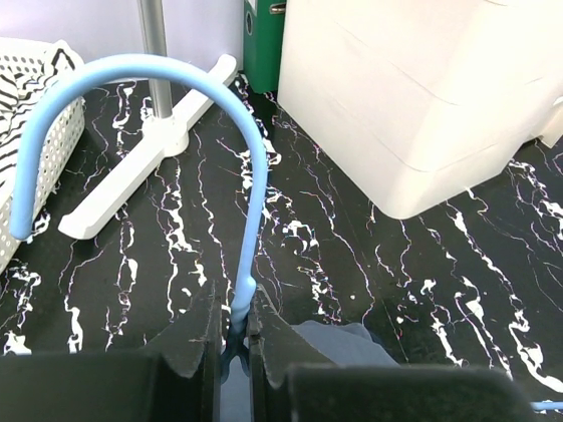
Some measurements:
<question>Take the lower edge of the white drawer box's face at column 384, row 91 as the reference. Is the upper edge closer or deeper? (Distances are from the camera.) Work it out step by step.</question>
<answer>Normal (right, down, forward): (-0.84, 0.36, -0.40)
Result: Closer.</answer>
